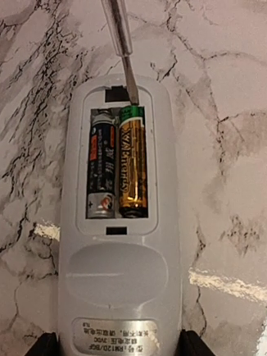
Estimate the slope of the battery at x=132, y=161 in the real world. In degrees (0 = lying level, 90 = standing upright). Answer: 1°
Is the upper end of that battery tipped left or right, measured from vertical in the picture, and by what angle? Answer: Right by 1°
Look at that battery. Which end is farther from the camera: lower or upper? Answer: Upper
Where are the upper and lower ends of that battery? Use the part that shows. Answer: x=133, y=106 and x=131, y=217
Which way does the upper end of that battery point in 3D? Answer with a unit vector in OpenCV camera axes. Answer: [0.02, -0.93, 0.37]
